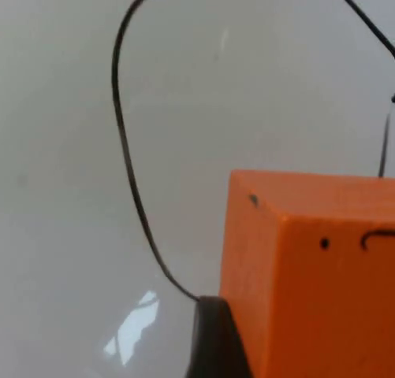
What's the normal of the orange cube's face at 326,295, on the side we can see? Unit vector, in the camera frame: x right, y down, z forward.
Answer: (-0.01, 0.06, -1.00)
